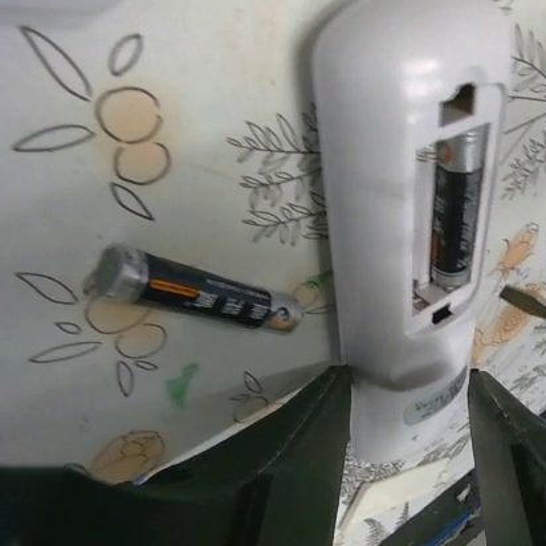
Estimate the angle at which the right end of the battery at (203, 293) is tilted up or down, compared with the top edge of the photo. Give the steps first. Ends: right (301, 318); left (91, 266)
Result: 14 degrees down
